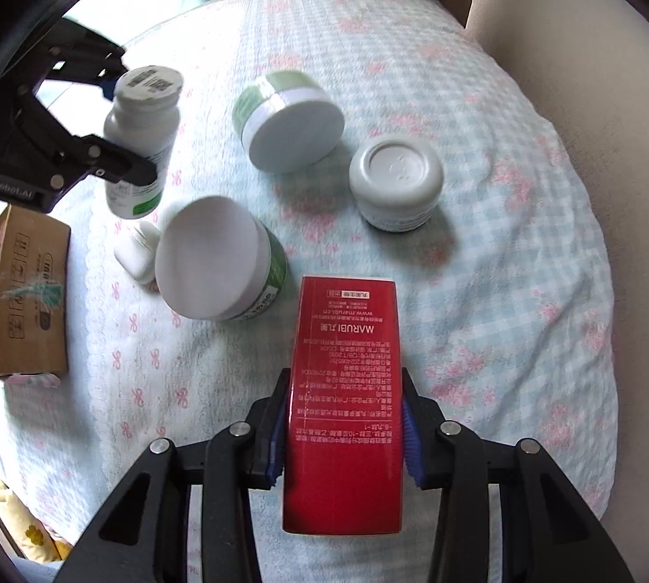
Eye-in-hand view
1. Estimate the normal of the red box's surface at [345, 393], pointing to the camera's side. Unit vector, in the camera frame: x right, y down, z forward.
x=-0.02, y=-0.44, z=-0.90
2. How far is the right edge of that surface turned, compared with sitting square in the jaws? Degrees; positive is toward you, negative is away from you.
-2
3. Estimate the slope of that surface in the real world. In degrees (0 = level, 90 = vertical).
18 degrees
